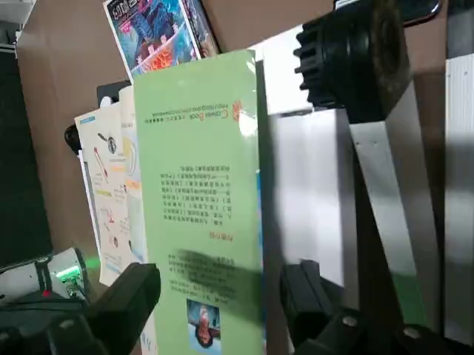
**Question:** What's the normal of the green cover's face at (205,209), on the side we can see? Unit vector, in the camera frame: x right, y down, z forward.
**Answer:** (-0.50, 0.12, -0.86)

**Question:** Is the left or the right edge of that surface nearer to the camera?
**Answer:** The right edge

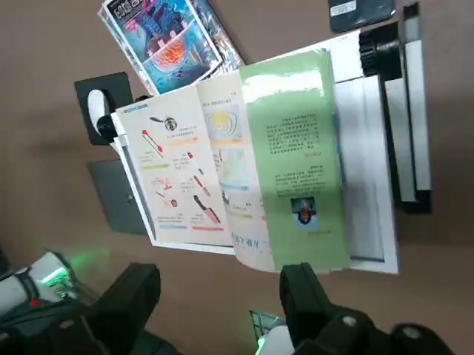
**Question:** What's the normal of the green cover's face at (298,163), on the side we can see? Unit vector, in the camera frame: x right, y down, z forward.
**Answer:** (-0.26, 0.26, -0.93)

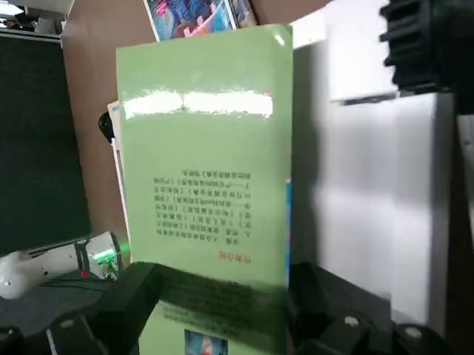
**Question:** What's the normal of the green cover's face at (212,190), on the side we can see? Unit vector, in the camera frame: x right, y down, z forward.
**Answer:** (-0.38, 0.12, -0.92)

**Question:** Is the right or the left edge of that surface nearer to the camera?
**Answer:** The right edge

